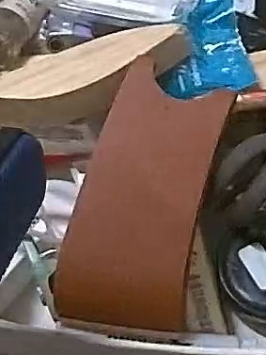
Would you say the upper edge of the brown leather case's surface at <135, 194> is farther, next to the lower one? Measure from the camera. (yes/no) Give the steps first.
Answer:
Normal (right, down, forward): [-0.16, -0.35, -0.92]
Result: yes
